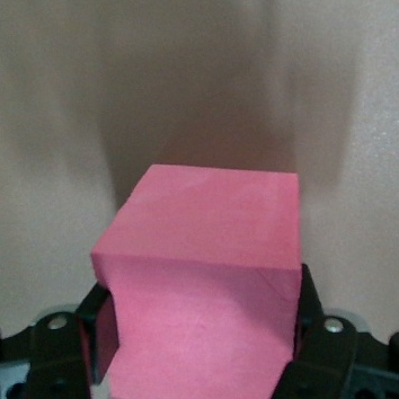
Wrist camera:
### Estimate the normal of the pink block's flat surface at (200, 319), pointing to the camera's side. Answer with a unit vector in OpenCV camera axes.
(-0.19, 0.49, -0.85)

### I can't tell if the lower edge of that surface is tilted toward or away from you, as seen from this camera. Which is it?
Away

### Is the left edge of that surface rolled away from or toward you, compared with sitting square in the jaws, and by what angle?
7 deg away

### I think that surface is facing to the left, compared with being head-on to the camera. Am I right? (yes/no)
Yes

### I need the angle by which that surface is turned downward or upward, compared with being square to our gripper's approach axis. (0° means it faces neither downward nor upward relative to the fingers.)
16 deg down

